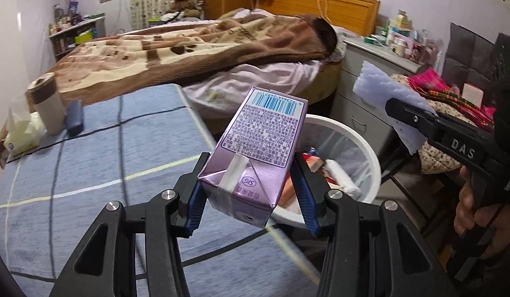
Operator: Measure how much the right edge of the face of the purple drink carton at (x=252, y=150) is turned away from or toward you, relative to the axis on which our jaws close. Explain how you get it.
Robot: Normal (right, down, forward): [0.06, -0.50, -0.86]
Line between the fingertips: [1.00, 0.00, 0.02]
Result: 2 degrees away from me
